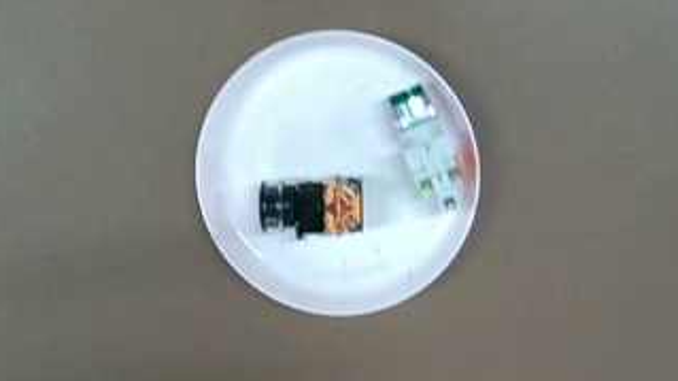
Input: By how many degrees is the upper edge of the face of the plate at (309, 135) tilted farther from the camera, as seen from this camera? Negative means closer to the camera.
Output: -4
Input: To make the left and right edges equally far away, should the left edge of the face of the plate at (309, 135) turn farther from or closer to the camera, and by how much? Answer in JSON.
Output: {"turn": "closer", "degrees": 6}
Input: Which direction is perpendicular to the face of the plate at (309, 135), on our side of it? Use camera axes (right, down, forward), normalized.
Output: (-0.07, 0.14, -0.99)
